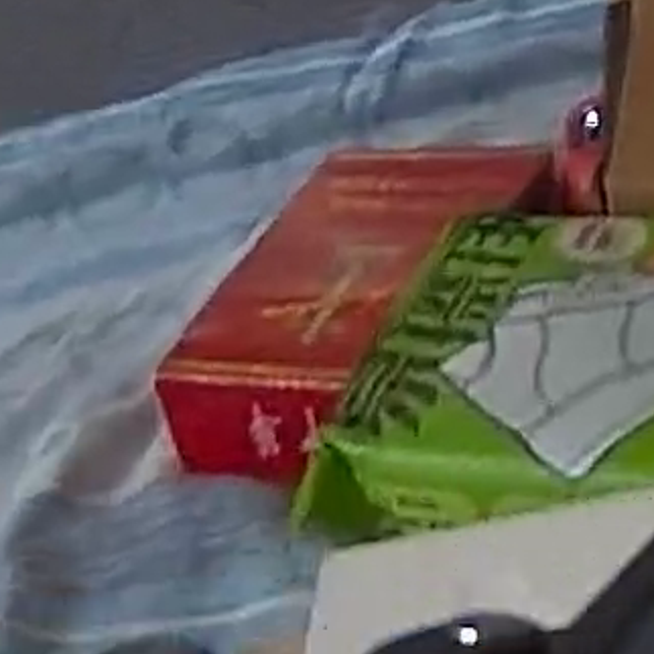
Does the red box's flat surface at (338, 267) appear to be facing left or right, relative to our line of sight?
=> left
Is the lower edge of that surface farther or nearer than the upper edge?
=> nearer
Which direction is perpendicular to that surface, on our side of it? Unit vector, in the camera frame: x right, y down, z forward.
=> [-0.26, -0.83, -0.50]
